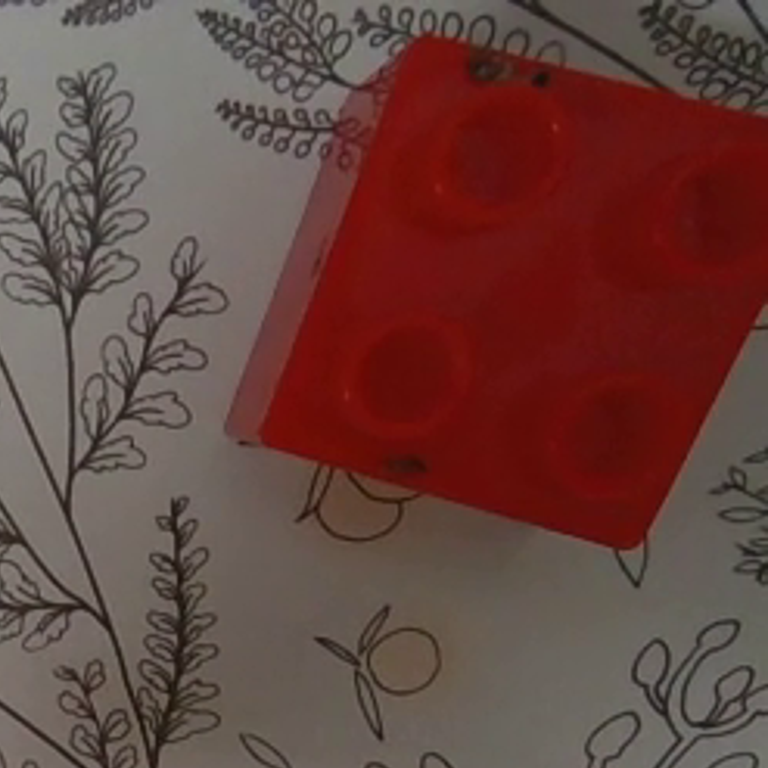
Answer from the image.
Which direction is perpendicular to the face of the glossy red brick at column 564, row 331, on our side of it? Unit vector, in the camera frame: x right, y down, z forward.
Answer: x=0.25, y=0.05, z=-0.97
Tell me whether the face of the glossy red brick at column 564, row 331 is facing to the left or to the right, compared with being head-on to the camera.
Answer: right
